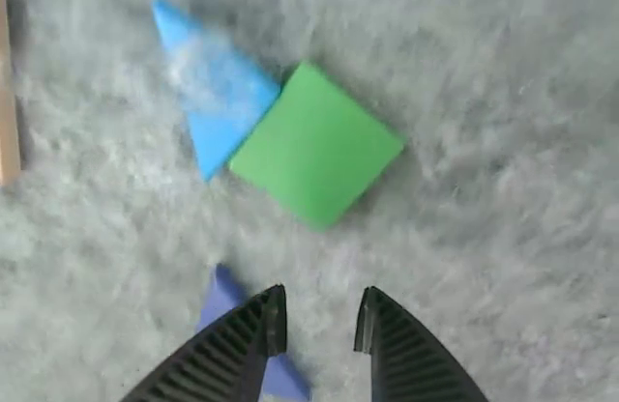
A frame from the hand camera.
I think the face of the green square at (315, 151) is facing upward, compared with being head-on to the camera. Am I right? No.
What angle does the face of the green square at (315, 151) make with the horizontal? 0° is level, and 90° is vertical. 3 degrees.
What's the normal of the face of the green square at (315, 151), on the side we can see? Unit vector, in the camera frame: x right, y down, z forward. x=0.01, y=0.41, z=-0.91
